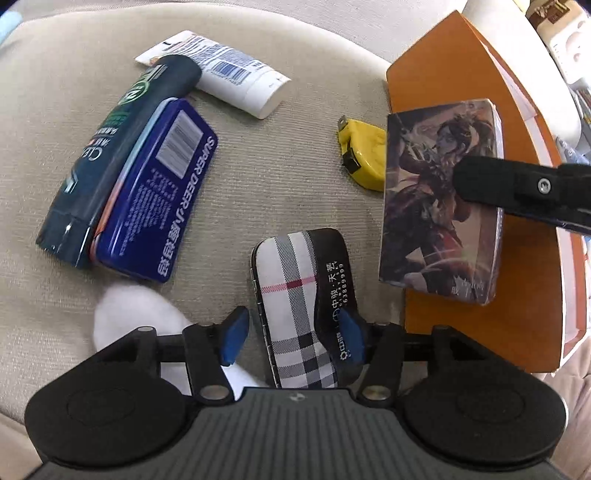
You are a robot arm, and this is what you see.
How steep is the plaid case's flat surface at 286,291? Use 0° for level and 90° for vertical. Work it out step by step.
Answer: Normal (right, down, forward): (0.31, -0.17, -0.93)
Up: (0.39, -0.31, -0.87)
Result: 10 degrees
